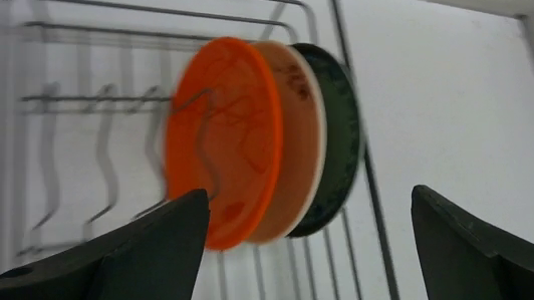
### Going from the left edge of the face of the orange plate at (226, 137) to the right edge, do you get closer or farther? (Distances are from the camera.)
Closer

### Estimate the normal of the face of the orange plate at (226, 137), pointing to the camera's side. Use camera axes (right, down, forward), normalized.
x=-0.79, y=-0.06, z=-0.61

